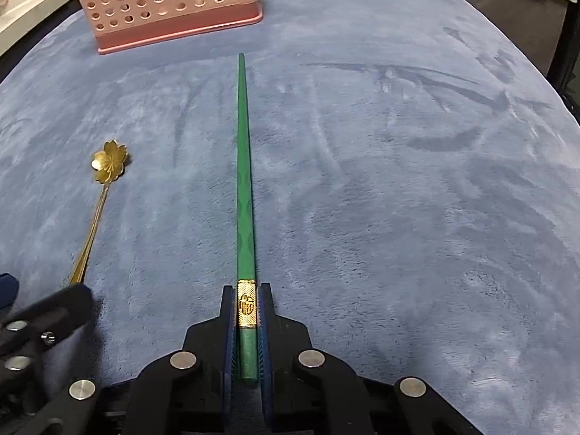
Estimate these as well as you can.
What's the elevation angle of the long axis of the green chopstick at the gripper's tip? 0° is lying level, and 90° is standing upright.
2°
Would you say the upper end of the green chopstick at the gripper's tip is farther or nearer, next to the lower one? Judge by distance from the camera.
Farther
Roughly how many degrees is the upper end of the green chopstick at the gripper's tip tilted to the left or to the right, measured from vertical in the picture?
2° to the left
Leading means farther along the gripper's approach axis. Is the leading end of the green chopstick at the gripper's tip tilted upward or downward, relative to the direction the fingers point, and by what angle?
39° upward
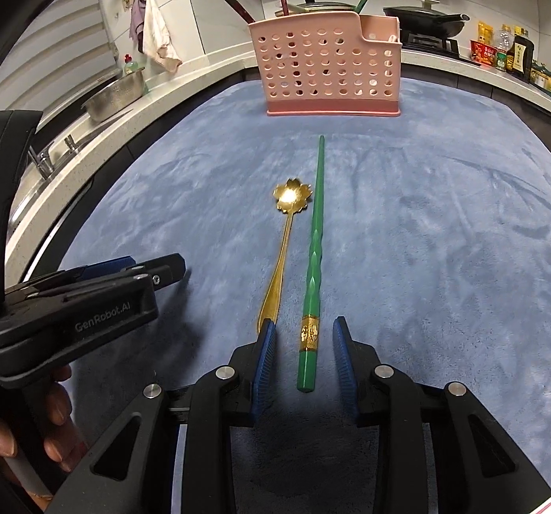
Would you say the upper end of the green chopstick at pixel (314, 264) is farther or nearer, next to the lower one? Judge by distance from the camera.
Farther
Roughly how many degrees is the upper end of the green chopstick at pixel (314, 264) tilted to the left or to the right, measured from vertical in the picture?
4° to the right
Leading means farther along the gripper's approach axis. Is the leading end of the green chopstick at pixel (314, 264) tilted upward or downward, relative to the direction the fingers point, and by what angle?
42° upward
